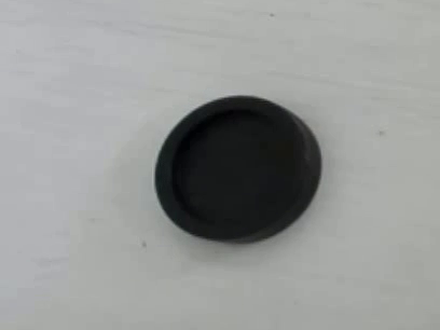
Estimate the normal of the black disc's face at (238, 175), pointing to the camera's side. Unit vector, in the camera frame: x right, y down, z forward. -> [-0.47, -0.21, -0.86]
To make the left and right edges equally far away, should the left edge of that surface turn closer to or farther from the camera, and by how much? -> Turn it closer to the camera by 28°
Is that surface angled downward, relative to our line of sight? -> No
